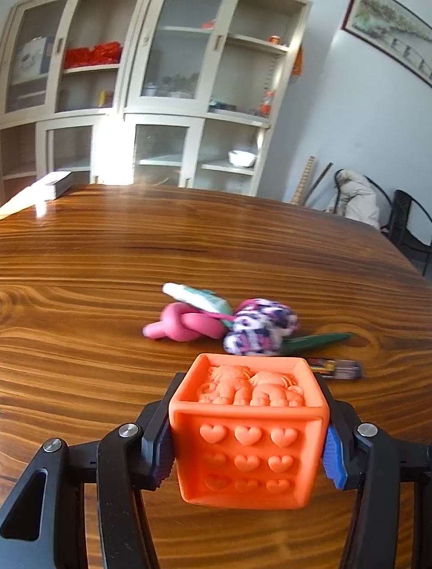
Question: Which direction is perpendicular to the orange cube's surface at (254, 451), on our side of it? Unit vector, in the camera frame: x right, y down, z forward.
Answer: (-0.11, 0.03, -0.99)

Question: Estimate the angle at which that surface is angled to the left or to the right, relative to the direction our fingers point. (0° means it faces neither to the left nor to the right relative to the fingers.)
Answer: 0 degrees

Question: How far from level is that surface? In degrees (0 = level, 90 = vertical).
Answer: 56 degrees

